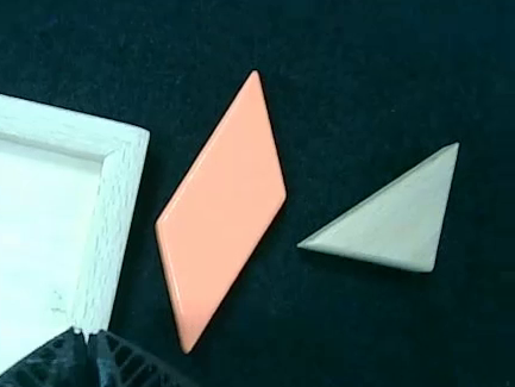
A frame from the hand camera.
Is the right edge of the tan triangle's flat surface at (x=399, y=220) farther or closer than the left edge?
Farther.
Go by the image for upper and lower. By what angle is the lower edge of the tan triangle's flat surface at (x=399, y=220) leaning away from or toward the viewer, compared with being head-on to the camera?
8° toward the viewer.
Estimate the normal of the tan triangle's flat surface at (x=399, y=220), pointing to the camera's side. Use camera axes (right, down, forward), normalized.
x=0.20, y=-0.18, z=-0.96
